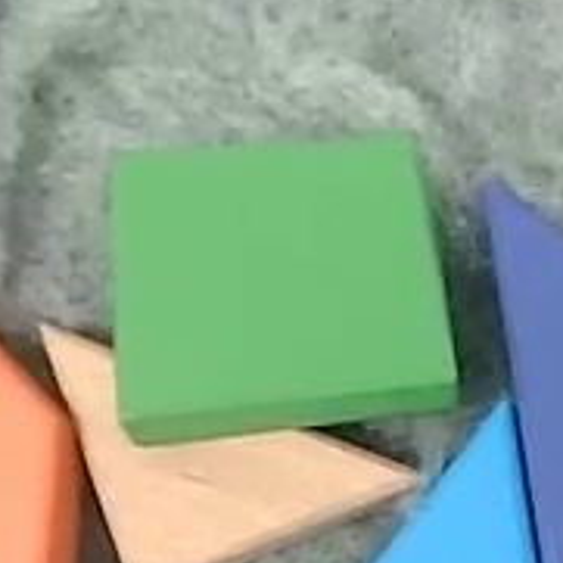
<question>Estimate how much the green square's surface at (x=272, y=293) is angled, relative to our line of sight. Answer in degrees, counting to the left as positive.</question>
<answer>11</answer>
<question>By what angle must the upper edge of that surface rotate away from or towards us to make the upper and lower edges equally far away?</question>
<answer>turn it towards us by 25°</answer>
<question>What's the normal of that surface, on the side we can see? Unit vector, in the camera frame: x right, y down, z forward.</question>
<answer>x=-0.18, y=-0.42, z=-0.89</answer>
